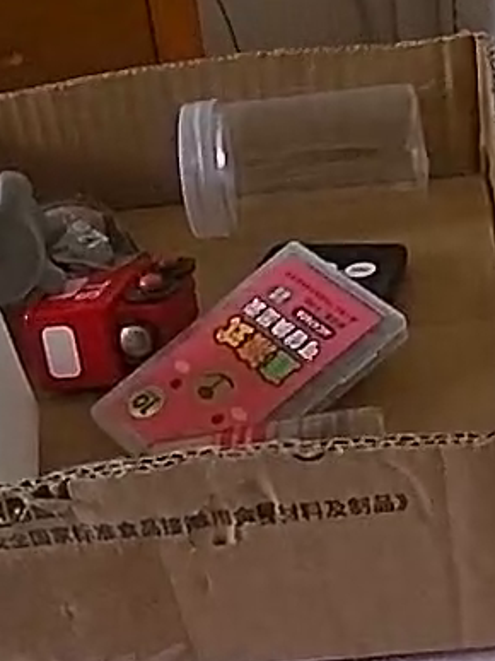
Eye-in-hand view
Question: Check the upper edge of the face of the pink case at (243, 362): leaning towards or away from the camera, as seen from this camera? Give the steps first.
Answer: Normal (right, down, forward): [-0.29, -0.61, -0.74]
Result: away

